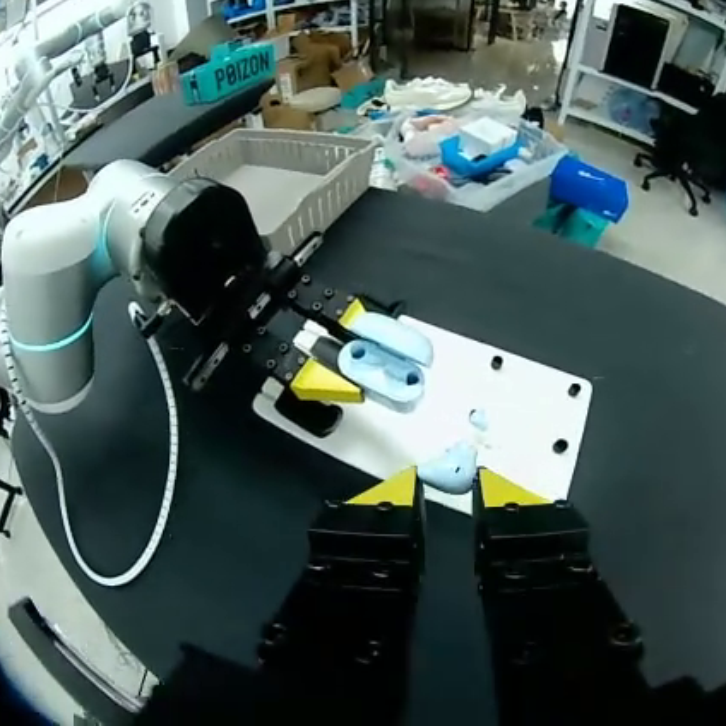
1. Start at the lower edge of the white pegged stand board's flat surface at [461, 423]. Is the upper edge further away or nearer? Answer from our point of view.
further away
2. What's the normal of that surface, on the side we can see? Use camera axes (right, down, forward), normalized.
[-0.15, -0.49, -0.86]
